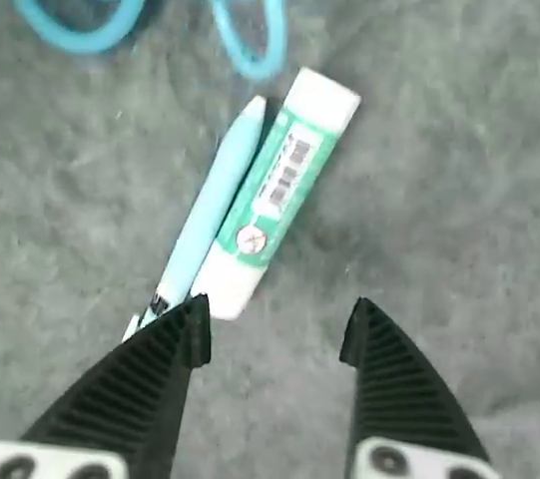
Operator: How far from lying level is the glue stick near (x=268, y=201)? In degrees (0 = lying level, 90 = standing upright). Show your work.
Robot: Ends: lower (x=209, y=314); upper (x=331, y=80)
Axis, upper to lower (right, down, forward): [-0.45, 0.85, 0.28]
Up: [0.06, 0.36, -0.93]
Result: 1°
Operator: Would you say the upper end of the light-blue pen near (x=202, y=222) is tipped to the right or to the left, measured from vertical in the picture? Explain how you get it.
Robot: Ends: upper (x=262, y=97); lower (x=143, y=349)
Result: Right
